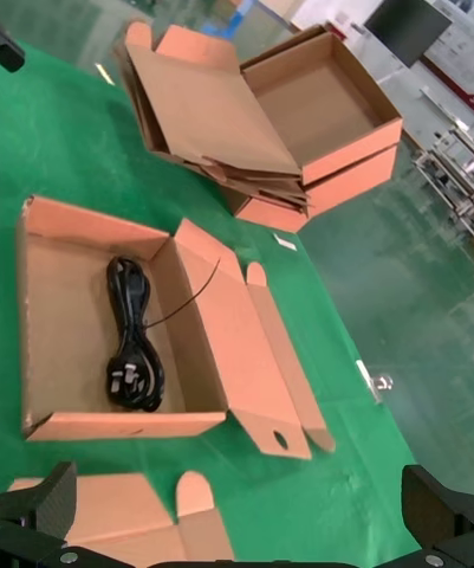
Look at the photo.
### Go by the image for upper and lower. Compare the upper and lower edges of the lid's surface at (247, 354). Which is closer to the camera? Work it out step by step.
Normal (right, down, forward): [0.79, -0.52, -0.31]
Result: Lower.

